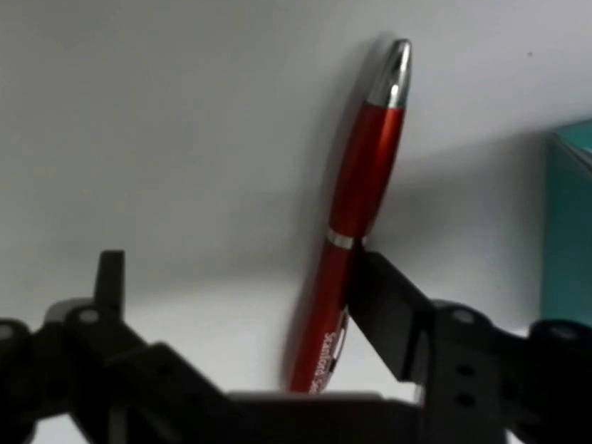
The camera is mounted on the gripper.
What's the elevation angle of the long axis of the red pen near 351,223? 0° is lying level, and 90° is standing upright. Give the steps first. Ends: lower 305,396; upper 400,39
Axis, upper to lower (right, down, forward): x=-0.17, y=0.86, z=0.49
Up: x=0.13, y=0.52, z=-0.85
Result: 0°
